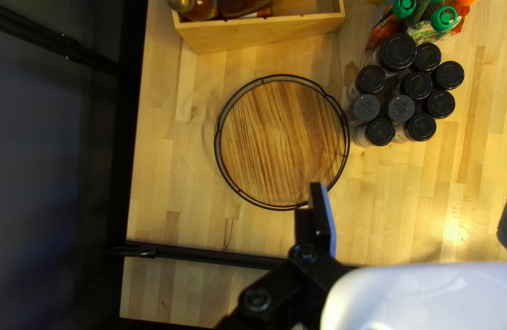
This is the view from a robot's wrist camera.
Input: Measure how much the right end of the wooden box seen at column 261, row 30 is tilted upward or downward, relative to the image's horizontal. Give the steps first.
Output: Ends: right column 344, row 18; left column 178, row 42
Result: 8 degrees up.
